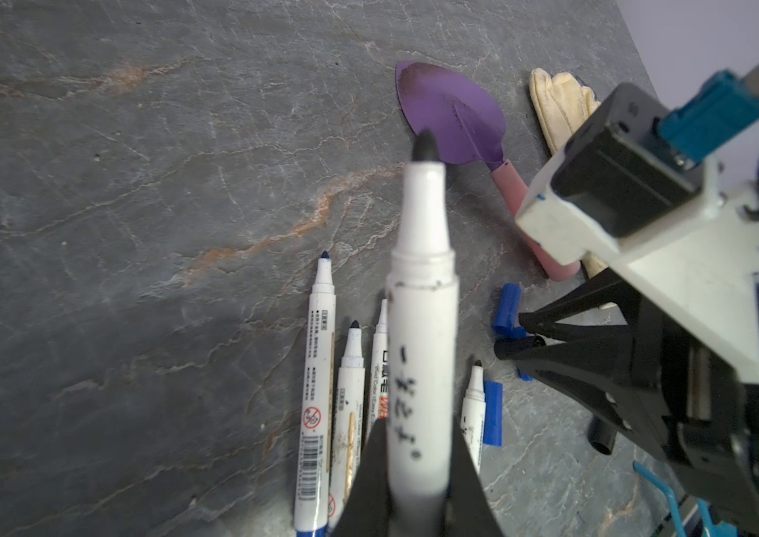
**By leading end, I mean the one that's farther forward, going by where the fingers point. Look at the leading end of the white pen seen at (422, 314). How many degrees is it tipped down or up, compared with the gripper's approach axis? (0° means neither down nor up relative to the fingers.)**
up by 73°

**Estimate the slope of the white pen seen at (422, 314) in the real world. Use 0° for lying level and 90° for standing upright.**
25°

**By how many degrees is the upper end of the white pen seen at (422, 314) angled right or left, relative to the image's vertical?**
right by 1°

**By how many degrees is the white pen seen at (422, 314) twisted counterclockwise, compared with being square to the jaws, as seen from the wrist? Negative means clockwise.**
0

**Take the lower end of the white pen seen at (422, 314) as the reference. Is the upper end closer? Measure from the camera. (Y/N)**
Y

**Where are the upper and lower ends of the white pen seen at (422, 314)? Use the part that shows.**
(424, 130) and (420, 536)

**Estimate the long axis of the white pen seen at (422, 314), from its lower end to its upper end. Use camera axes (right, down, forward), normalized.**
[-0.01, -0.98, -0.17]

